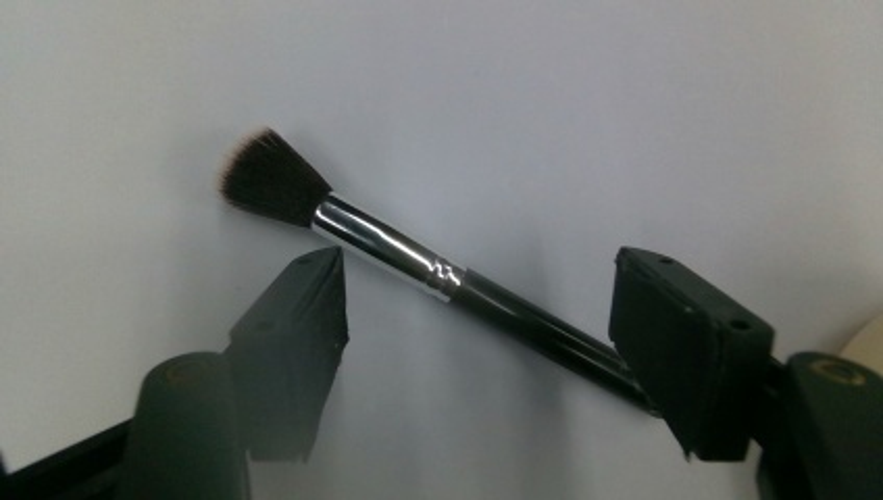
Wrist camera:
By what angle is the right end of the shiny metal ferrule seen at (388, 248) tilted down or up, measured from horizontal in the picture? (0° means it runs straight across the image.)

Down by 28 degrees

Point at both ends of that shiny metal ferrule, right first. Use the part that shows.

(459, 286) and (316, 210)

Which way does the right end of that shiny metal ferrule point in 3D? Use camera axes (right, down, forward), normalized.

x=0.88, y=0.47, z=-0.01

